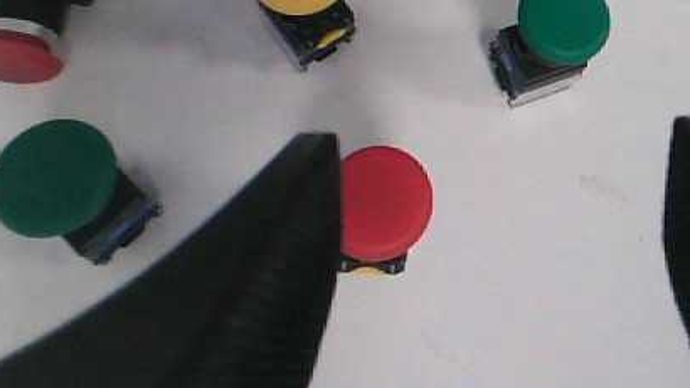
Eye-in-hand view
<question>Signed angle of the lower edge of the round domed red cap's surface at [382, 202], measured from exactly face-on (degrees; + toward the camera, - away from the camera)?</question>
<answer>5</answer>
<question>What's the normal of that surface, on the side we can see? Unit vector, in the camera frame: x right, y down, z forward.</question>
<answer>[-0.01, -0.10, -1.00]</answer>
